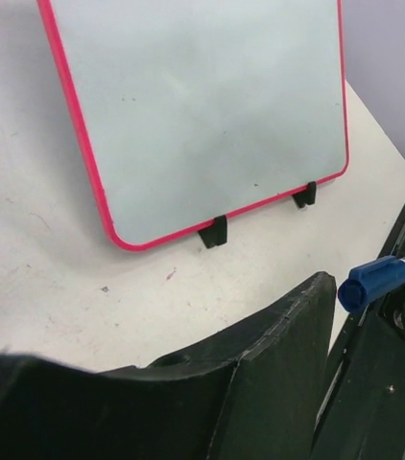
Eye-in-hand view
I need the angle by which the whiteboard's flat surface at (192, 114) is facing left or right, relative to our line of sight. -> 38° right
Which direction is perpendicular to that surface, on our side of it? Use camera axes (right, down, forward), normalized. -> [0.63, 0.14, -0.76]
